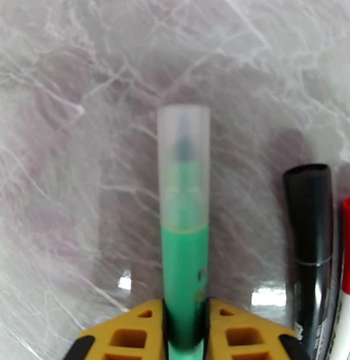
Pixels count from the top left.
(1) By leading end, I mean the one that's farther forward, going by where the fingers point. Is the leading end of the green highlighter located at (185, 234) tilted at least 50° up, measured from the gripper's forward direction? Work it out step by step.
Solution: Ends: upper (185, 104); lower (185, 359)
Axis, lower to upper (right, down, forward): [0.00, -0.99, -0.15]
Fingers: [0.04, -0.44, 0.90]
Result: yes
